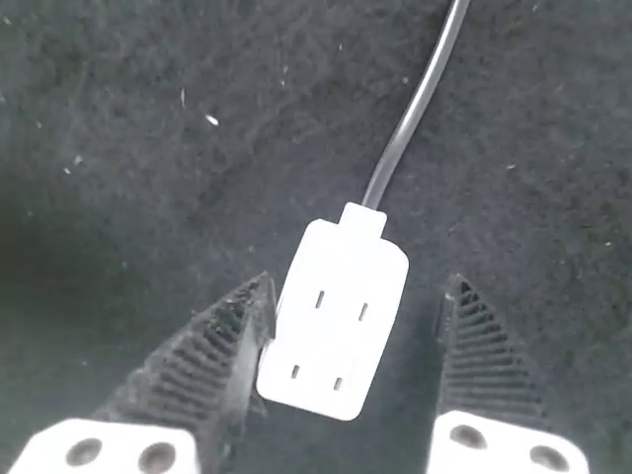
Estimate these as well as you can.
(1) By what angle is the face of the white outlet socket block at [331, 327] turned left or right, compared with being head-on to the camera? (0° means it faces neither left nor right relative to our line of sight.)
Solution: 6 degrees left
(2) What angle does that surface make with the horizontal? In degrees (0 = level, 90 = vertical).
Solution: 12 degrees
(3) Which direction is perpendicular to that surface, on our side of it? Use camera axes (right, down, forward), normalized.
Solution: (-0.14, 0.04, -0.99)
